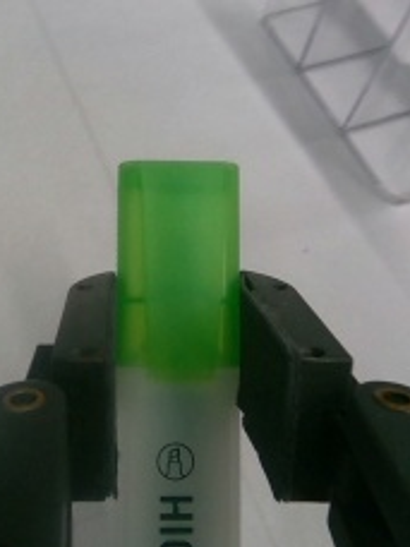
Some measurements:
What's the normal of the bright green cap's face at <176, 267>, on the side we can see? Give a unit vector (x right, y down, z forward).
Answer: (0.13, -0.07, -0.99)
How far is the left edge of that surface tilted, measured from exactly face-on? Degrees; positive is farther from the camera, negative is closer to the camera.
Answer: -4
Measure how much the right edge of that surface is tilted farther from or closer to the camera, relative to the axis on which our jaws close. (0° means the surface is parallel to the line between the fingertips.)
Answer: Closer to the camera by 1°
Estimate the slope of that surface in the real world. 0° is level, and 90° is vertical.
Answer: 23°
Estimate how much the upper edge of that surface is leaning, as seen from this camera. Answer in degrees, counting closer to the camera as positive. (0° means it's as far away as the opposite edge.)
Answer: -4
